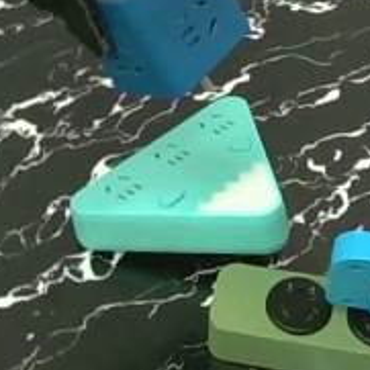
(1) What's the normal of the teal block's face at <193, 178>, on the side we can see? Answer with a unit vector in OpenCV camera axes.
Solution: [-0.15, -0.76, -0.63]
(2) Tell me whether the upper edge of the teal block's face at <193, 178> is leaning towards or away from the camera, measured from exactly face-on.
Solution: Away from the camera.
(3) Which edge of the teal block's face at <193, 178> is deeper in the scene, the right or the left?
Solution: The left edge.
